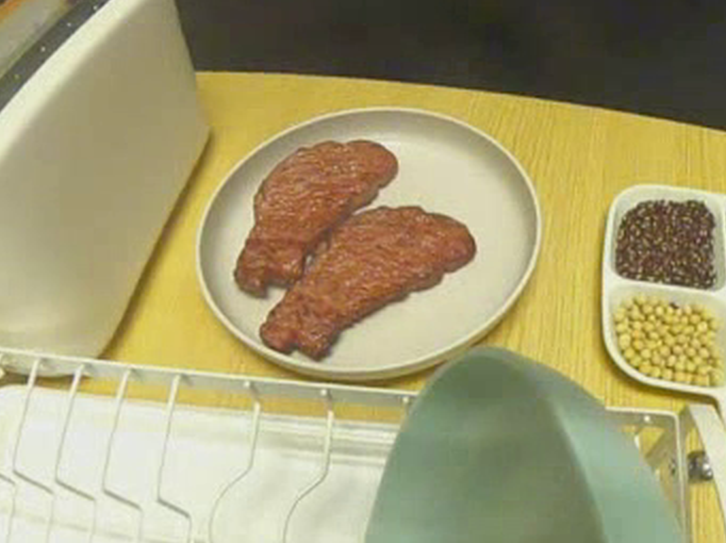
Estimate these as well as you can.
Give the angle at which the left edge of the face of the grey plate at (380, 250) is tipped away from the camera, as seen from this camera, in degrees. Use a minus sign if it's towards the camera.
3
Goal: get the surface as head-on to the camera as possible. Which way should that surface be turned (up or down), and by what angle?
Turn it 38 degrees down
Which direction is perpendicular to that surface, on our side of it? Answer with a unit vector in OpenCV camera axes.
x=-0.07, y=-0.59, z=-0.81
